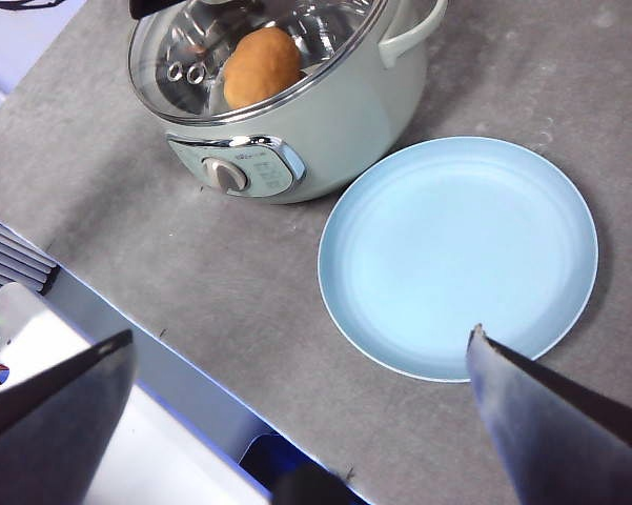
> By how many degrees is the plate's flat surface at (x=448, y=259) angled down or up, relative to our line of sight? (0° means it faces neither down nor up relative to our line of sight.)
up by 24°
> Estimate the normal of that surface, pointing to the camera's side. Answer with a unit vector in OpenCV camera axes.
x=-0.35, y=-0.41, z=-0.84
